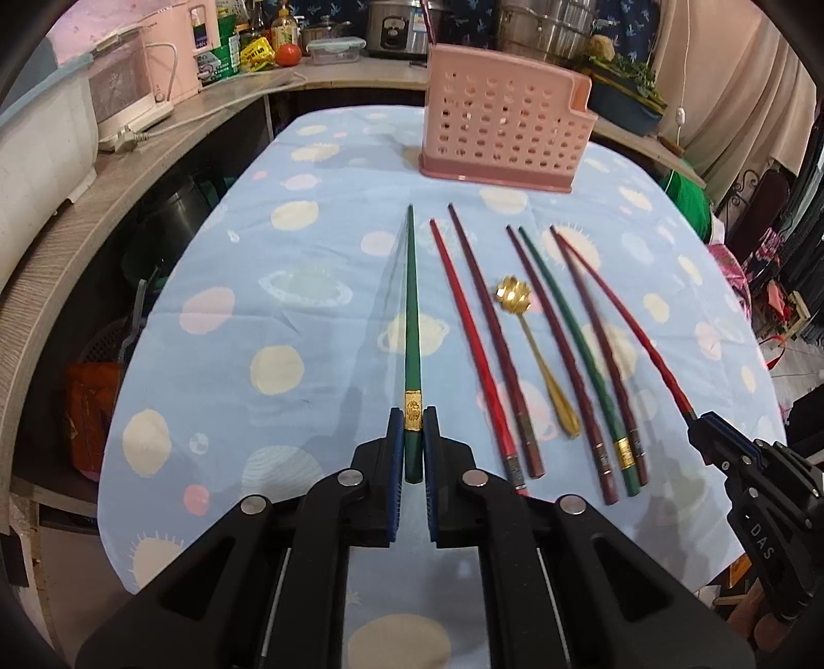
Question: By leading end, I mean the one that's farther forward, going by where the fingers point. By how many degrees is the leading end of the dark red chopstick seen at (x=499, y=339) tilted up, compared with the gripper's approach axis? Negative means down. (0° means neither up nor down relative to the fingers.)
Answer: 43

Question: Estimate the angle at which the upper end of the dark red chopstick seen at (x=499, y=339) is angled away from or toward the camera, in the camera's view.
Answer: 33° away.

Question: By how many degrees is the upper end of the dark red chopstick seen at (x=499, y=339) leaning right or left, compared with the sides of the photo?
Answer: 18° left.

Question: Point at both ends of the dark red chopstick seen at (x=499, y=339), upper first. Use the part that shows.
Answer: (x=449, y=204) and (x=537, y=477)

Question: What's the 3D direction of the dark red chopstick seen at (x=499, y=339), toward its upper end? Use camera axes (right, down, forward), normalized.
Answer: x=-0.15, y=-0.84, z=0.52

